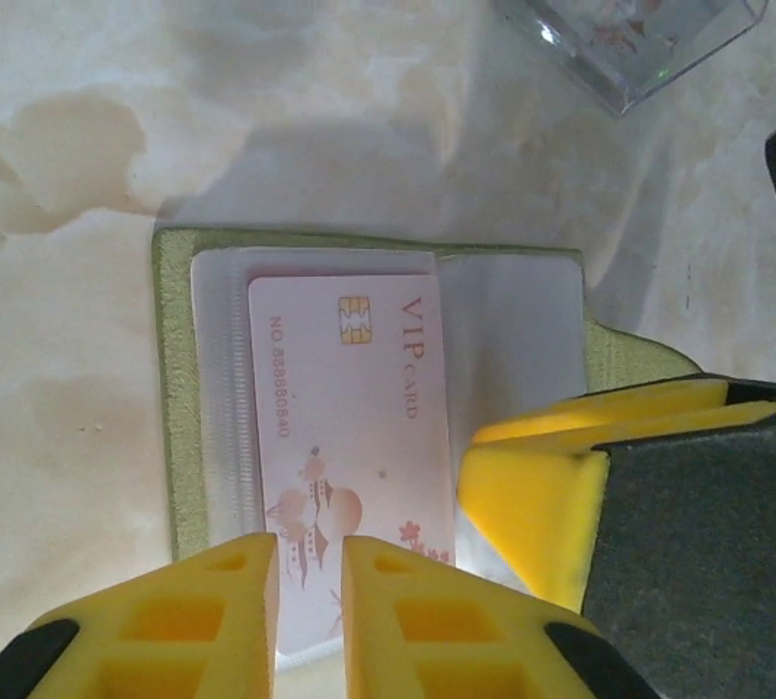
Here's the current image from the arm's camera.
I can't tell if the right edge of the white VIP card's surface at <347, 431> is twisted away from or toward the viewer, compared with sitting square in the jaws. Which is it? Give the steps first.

Normal (right, down, forward): [0.63, 0.00, -0.78]
Line between the fingertips: [0.99, 0.01, 0.13]
Result: Away.

